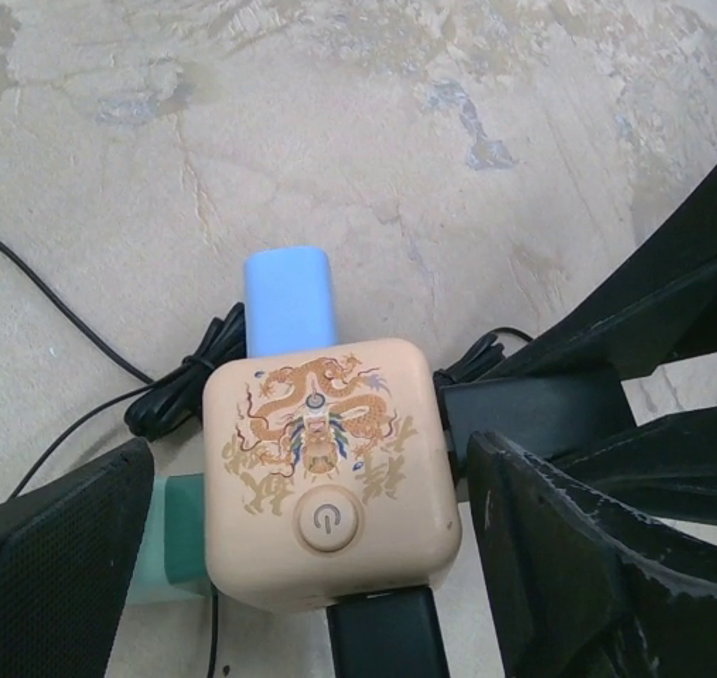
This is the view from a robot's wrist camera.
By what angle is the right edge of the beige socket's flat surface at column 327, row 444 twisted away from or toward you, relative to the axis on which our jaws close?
4 degrees toward
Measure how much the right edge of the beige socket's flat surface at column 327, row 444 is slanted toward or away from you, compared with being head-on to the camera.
6 degrees toward
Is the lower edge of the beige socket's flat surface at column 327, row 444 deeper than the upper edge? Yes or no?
no
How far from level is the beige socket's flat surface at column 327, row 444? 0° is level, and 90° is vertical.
27 degrees
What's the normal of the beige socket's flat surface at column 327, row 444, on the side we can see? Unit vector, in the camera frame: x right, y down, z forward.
(-0.05, -0.44, -0.90)
